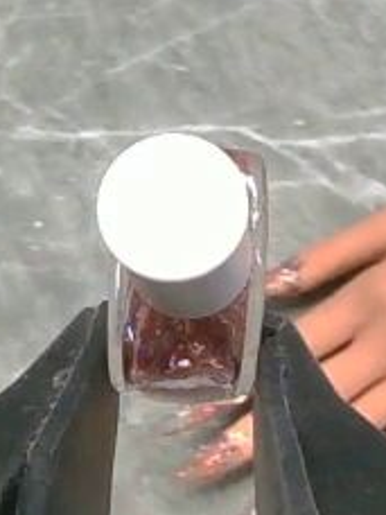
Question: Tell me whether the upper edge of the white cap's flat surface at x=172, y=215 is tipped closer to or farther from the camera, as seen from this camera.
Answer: Farther from the camera.

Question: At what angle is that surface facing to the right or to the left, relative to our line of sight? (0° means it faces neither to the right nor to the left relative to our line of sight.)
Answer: To the left by 3 deg.

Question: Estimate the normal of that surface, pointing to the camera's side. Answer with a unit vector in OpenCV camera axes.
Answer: [-0.03, -0.17, -0.98]

